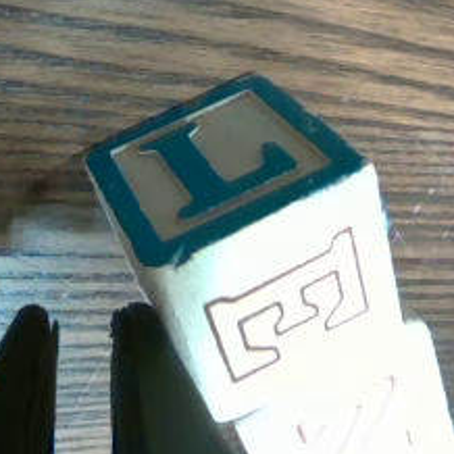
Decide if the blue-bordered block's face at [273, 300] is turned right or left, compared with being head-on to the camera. right
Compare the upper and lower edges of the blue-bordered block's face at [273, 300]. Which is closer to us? upper
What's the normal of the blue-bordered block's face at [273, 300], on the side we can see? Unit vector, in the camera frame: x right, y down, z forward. [0.42, 0.52, -0.75]
